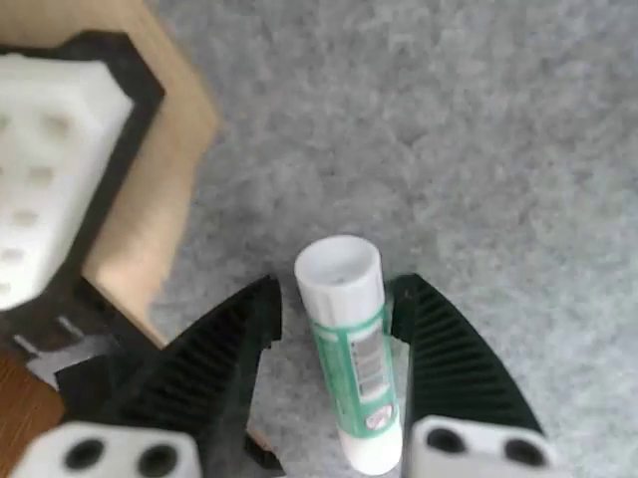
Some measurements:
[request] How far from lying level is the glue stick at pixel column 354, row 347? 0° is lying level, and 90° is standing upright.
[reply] 3 deg
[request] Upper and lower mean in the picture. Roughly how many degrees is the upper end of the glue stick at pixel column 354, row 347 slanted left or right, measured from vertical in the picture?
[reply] 10 deg left
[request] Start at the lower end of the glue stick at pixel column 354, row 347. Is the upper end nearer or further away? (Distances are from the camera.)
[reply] Nearer
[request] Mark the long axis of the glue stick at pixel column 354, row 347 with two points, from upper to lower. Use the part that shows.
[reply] column 335, row 236 and column 377, row 474
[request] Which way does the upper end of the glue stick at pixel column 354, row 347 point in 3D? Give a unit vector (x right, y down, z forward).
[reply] [-0.17, -0.83, -0.53]
